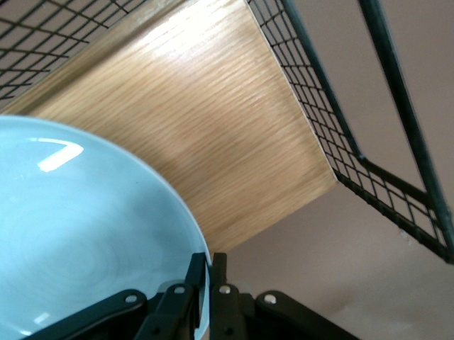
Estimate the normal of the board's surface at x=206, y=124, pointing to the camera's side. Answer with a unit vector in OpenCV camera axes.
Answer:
[0.09, 0.34, -0.94]
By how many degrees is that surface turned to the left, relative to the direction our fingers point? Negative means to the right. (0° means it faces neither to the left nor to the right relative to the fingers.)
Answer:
-5
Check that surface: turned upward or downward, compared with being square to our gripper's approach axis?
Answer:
downward
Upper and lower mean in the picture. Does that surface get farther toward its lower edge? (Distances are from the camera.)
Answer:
yes
